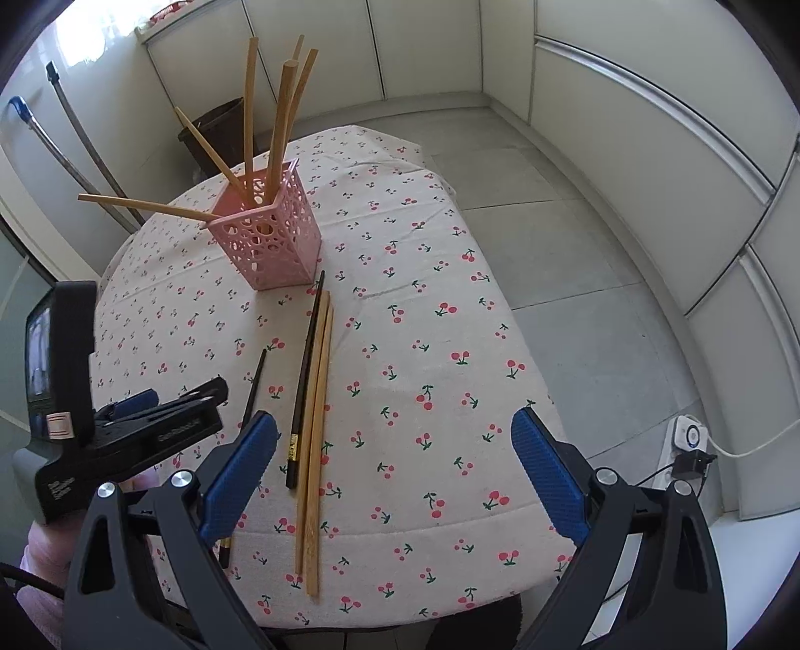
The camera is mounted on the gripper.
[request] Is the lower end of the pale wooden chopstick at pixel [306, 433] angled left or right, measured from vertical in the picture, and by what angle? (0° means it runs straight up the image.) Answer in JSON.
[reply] {"direction": "left", "degrees": 5}
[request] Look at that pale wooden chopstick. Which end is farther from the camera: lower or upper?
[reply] The upper end.
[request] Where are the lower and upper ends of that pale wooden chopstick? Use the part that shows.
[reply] [299, 573] and [326, 291]
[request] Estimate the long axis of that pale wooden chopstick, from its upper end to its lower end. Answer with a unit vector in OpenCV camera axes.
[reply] (-0.01, 0.87, -0.50)
